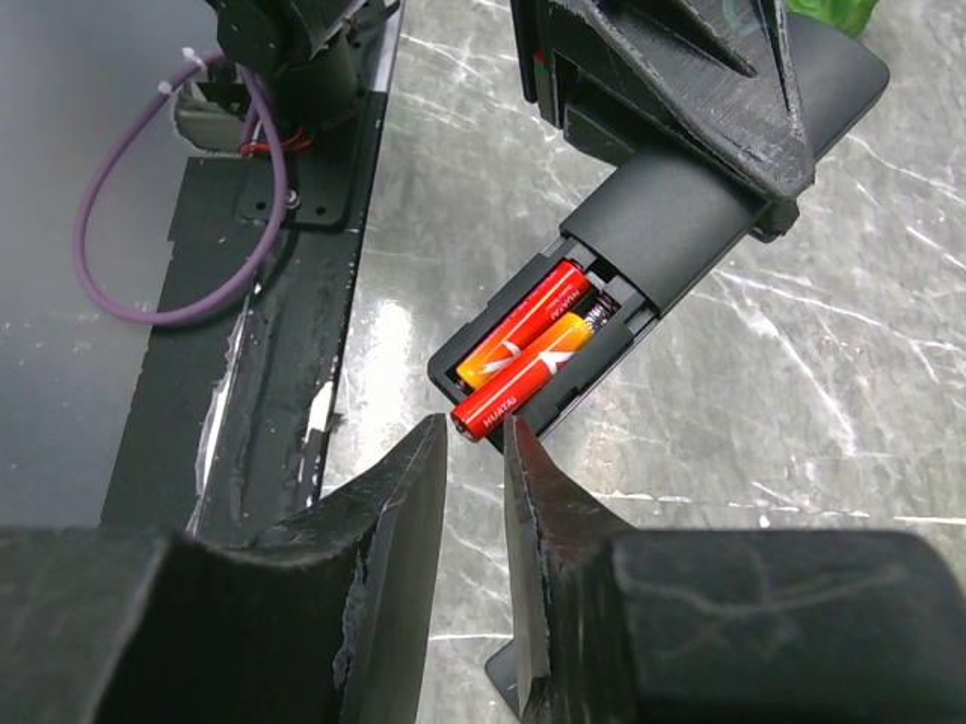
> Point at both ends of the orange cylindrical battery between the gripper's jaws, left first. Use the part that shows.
x=463, y=380 and x=581, y=270
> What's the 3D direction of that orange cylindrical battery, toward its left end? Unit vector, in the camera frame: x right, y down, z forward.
x=-0.73, y=0.68, z=-0.05
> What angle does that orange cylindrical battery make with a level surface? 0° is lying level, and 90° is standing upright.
9 degrees
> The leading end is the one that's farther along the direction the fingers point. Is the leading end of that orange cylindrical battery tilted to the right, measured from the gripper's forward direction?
yes
